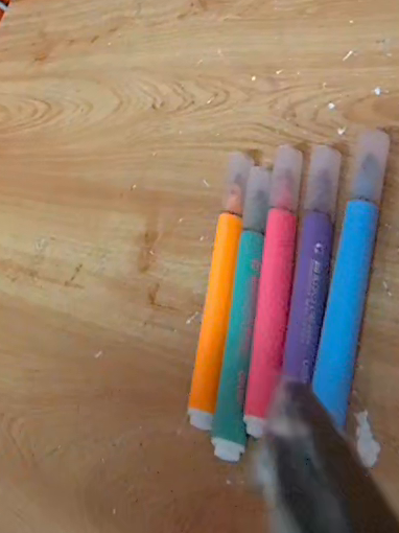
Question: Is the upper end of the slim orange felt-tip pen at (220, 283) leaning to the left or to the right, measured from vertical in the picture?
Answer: right

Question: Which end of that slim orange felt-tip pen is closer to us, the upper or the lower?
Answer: lower

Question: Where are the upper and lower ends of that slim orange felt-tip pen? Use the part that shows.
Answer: (240, 152) and (198, 428)

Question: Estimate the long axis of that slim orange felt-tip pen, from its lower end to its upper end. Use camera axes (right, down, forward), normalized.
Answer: (0.19, -0.92, 0.35)

